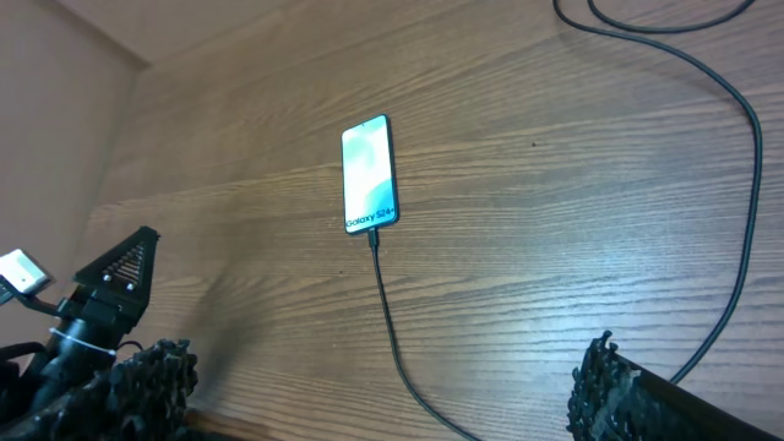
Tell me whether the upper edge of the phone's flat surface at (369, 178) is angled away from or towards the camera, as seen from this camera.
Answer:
Away
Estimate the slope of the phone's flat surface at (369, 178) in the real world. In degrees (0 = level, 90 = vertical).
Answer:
1°
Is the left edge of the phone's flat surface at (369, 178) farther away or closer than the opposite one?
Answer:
Farther away
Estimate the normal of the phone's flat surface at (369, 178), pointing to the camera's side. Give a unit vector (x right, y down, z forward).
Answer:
(-0.50, -0.30, -0.82)
